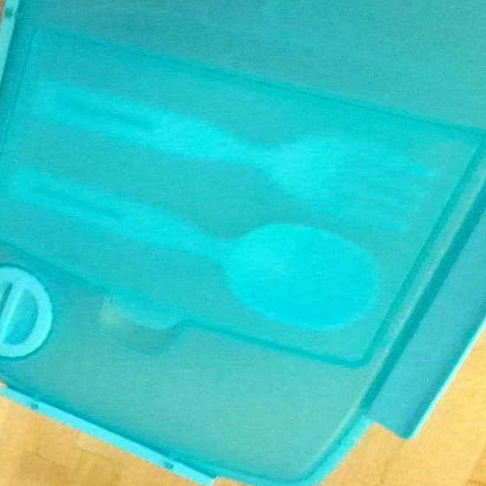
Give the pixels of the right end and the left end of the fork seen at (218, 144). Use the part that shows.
(423, 200) and (35, 94)

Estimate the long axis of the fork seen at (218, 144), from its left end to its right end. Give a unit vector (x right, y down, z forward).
x=0.92, y=0.36, z=-0.16

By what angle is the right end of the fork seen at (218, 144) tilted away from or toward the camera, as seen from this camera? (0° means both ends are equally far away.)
13° toward.

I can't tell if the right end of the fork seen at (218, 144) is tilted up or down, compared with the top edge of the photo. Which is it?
Down.

